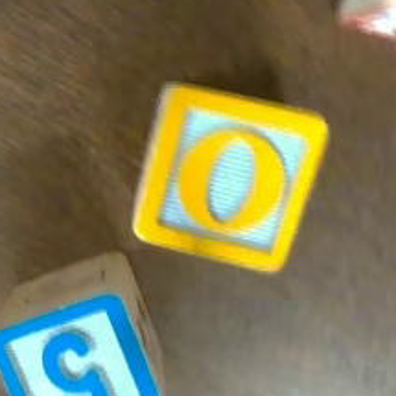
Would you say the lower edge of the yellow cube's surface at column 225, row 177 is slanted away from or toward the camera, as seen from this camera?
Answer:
away
